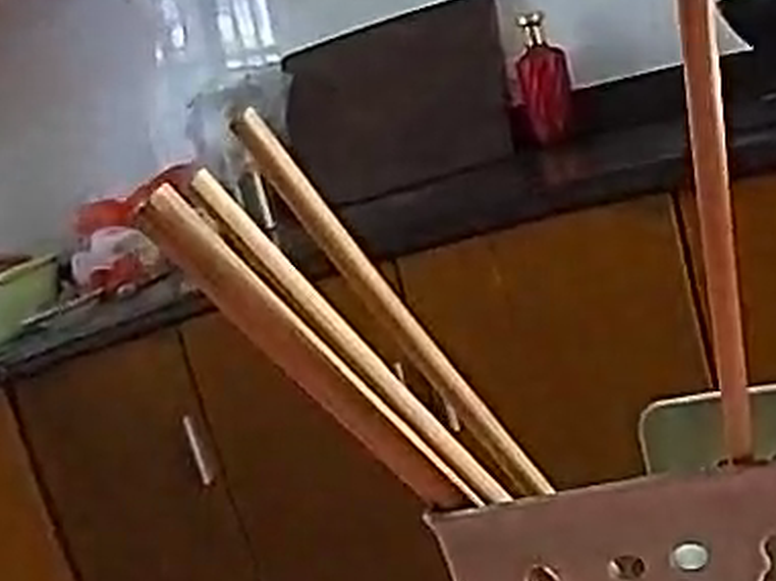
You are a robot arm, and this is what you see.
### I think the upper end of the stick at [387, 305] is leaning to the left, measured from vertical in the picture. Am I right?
Yes

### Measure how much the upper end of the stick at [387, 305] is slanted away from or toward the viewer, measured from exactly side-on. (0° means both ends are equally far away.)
25 deg toward

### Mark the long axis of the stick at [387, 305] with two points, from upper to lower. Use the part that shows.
[236, 111] and [544, 497]

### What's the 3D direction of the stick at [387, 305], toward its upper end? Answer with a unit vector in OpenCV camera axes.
[-0.58, -0.71, -0.39]

